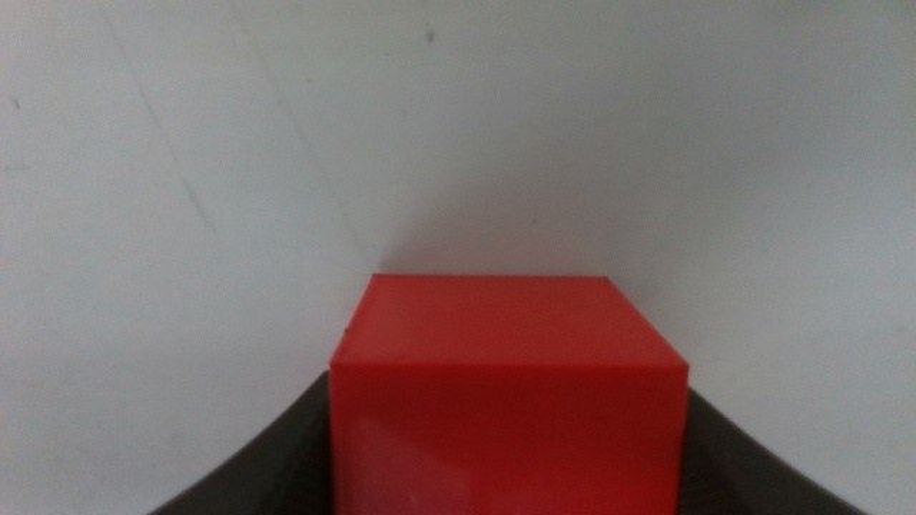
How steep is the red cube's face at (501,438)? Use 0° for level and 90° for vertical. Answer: 5 degrees
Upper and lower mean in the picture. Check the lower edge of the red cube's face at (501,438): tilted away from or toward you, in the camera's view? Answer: away from me
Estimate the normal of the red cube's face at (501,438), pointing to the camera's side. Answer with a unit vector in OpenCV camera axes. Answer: (0.05, 0.24, -0.97)
